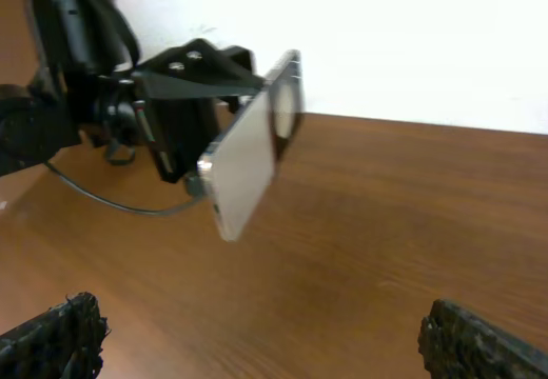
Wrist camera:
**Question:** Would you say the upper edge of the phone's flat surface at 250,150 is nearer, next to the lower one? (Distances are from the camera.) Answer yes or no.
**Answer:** yes

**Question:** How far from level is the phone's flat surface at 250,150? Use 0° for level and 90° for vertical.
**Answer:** 82 degrees

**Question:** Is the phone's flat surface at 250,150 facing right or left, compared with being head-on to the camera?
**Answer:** right

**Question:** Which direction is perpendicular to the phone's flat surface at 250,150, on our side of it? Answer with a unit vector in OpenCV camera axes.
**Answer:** x=0.91, y=0.15, z=-0.39

